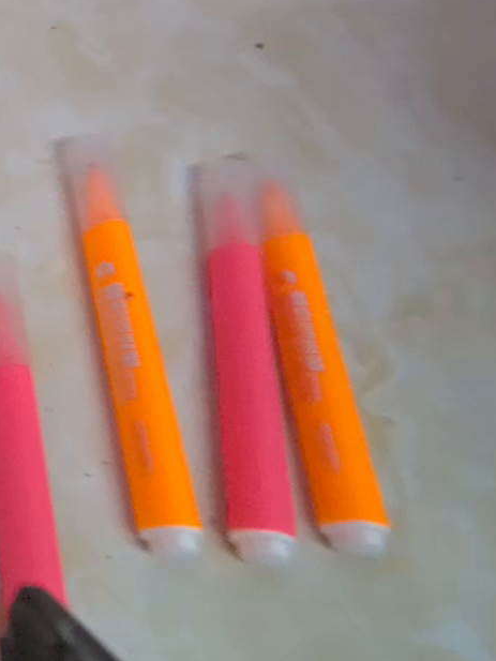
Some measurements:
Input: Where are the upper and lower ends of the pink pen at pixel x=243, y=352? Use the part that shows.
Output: x=224, y=157 and x=264, y=564
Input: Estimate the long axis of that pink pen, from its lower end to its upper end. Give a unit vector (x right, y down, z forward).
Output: x=-0.04, y=-0.84, z=0.54
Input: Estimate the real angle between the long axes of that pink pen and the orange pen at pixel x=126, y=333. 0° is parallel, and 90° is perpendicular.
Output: 12 degrees
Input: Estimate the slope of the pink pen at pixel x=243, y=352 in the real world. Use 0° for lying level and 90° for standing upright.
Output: 1 degree
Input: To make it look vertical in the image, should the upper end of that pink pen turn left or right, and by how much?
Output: turn it 6 degrees right
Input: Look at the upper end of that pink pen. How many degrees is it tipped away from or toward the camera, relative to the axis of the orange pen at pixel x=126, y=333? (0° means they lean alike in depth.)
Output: 8 degrees away from the camera
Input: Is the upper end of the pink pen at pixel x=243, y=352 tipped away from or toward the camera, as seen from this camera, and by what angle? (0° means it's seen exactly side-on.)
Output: 33 degrees away from the camera
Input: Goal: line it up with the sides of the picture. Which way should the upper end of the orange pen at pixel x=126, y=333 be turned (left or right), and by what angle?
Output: turn it 13 degrees right
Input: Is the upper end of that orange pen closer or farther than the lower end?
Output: farther
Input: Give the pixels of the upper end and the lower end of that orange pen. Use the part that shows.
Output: x=82, y=136 and x=175, y=554
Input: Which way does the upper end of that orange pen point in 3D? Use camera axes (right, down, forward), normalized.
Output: x=-0.21, y=-0.89, z=0.41
